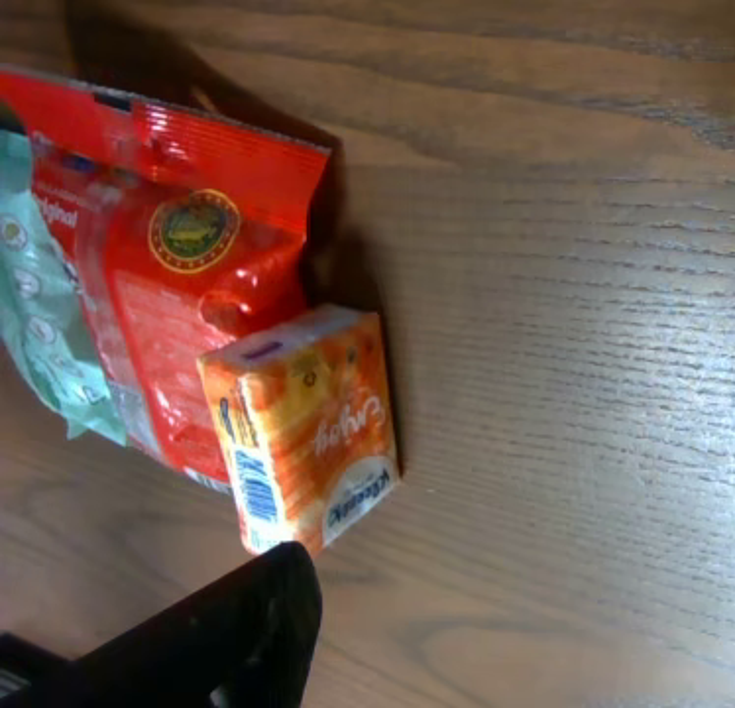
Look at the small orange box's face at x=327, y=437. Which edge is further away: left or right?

The right edge

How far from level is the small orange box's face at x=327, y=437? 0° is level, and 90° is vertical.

86°

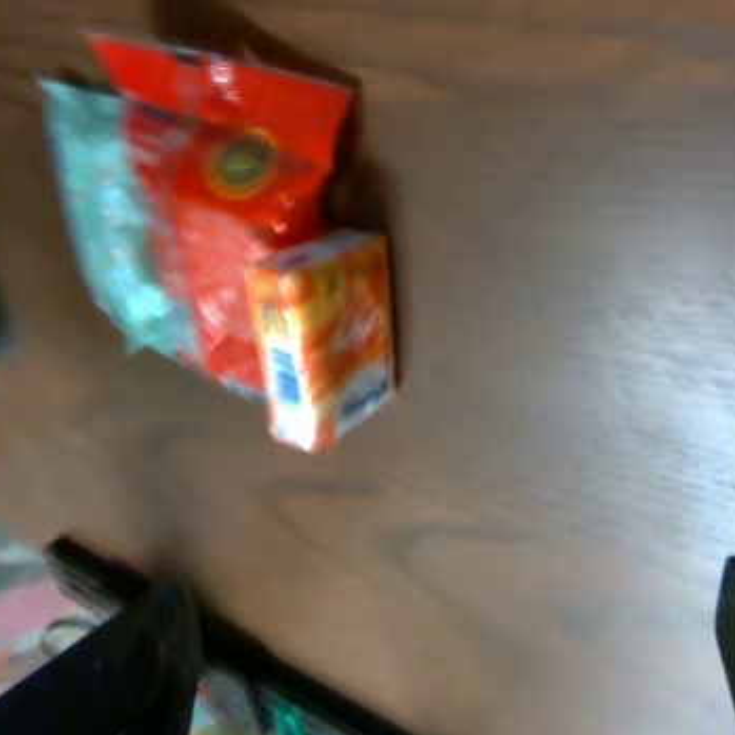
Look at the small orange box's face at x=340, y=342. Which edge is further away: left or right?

The right edge

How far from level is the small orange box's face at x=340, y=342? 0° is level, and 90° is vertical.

87°

